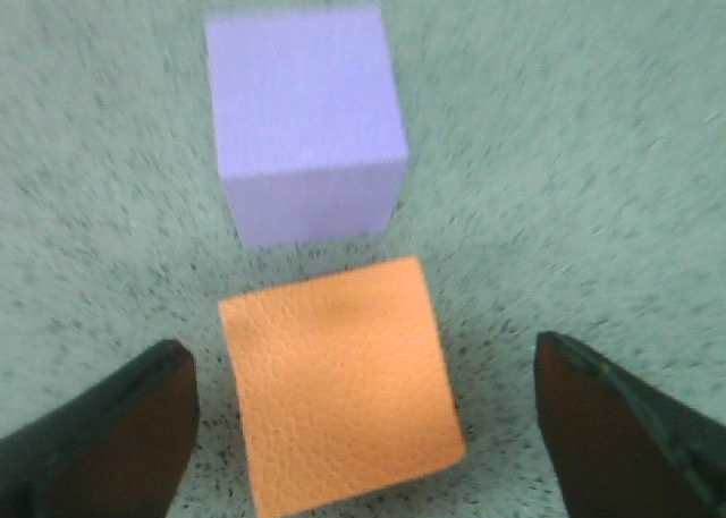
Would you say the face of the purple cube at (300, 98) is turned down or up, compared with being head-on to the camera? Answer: Up
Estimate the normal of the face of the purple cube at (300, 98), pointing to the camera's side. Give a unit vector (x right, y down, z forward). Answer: [0.07, -0.31, -0.95]
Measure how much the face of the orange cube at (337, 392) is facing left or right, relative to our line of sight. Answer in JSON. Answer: {"direction": "right", "degrees": 1}
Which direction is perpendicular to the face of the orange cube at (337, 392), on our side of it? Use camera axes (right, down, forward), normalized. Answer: [0.06, -0.32, -0.94]
